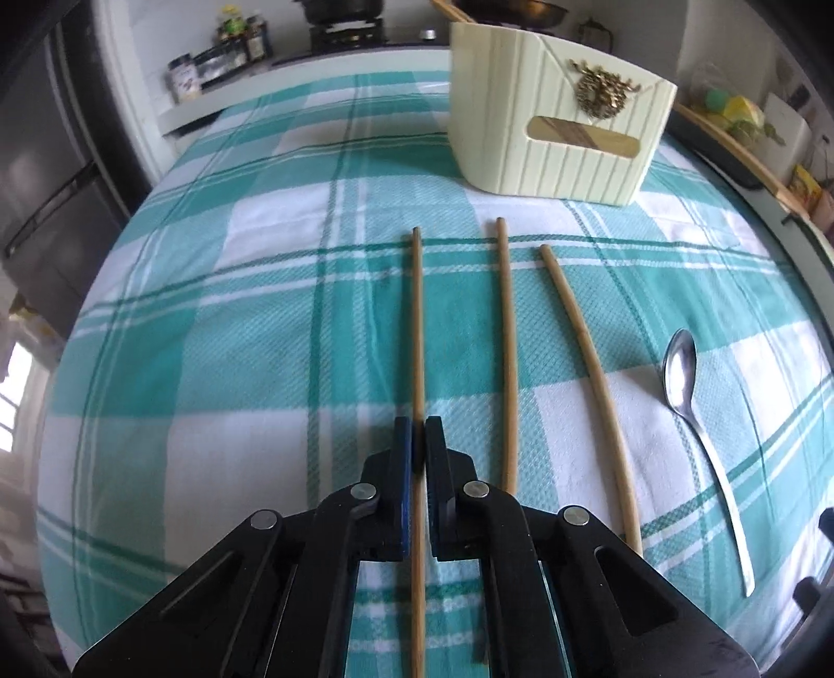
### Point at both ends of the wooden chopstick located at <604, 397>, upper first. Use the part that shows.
<542, 244> and <635, 557>

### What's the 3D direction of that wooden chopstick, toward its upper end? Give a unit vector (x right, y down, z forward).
(-0.09, -0.85, 0.52)

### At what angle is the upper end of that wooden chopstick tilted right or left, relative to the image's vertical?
16° left

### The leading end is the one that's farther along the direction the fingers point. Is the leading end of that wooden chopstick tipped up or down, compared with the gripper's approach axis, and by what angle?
44° up

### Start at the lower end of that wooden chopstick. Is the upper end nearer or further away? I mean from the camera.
Further away

